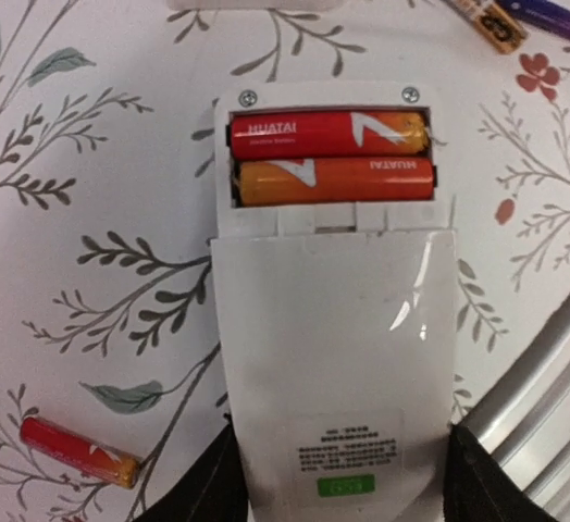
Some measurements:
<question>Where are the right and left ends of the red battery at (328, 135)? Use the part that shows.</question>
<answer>(428, 134) and (229, 141)</answer>
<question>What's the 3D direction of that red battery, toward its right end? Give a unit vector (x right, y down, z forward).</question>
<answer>(1.00, -0.06, -0.07)</answer>
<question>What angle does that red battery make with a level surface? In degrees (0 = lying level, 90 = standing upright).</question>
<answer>2°.</answer>
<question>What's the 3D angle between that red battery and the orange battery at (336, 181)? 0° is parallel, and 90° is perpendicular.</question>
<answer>1°.</answer>
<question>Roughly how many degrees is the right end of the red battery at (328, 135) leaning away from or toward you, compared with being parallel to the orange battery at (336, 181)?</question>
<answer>0°.</answer>
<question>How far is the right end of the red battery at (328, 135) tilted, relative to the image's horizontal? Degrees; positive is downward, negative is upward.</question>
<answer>-2</answer>
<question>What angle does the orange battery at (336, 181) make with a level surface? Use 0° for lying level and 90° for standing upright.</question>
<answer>2°.</answer>
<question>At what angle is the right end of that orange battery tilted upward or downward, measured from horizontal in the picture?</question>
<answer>2° upward.</answer>
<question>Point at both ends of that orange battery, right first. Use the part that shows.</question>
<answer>(434, 179) and (238, 186)</answer>
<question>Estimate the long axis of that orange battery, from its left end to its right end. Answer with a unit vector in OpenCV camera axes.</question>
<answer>(1.00, -0.05, -0.07)</answer>
